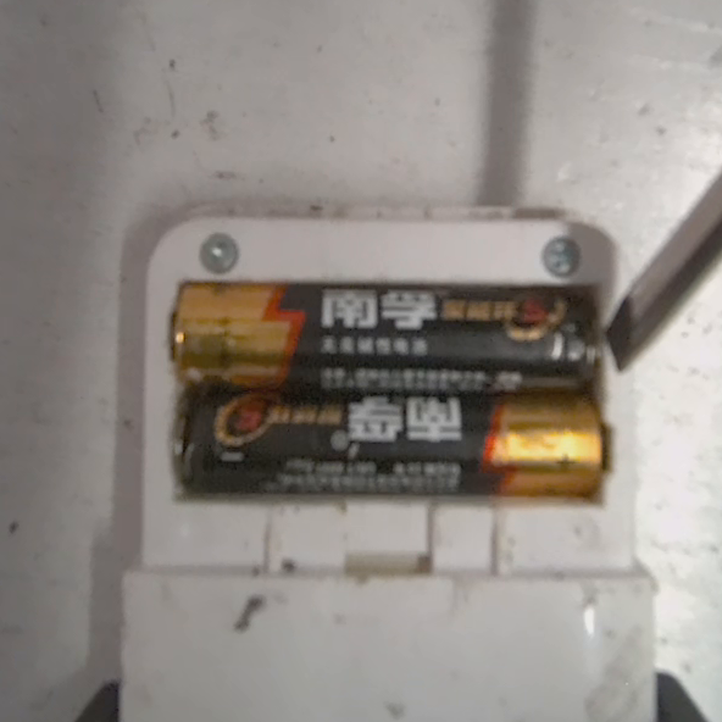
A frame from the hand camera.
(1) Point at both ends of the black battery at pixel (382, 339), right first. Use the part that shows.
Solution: (599, 341) and (171, 338)
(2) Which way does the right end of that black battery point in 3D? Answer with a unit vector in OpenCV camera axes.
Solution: x=1.00, y=0.00, z=0.01
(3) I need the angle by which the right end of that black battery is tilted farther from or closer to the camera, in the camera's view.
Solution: farther from the camera by 2 degrees
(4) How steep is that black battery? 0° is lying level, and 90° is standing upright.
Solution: 0 degrees
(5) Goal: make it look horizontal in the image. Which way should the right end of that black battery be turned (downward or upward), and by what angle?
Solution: 0 degrees
